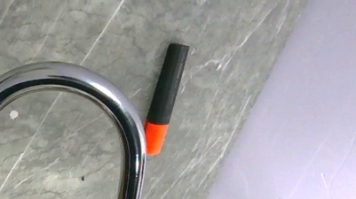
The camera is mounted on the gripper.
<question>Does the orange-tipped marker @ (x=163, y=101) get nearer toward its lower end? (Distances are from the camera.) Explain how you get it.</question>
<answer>Ends: lower (x=149, y=154); upper (x=178, y=43)
Axis, upper to lower (right, down, forward): x=-0.24, y=0.96, z=0.15
Result: no</answer>
